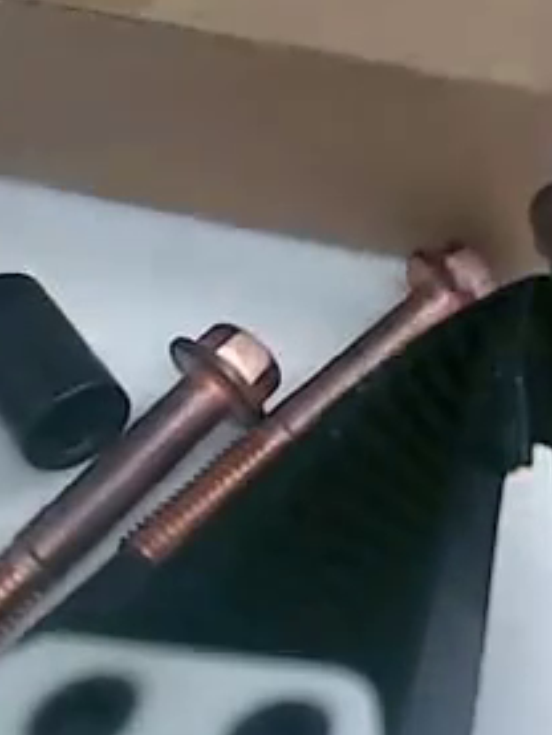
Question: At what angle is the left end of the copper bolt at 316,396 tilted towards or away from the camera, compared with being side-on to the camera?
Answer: towards by 17 degrees

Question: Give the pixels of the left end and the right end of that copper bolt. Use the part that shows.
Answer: 134,557 and 476,254

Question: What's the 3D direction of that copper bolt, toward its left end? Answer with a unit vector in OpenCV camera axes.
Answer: [-0.72, 0.63, -0.27]

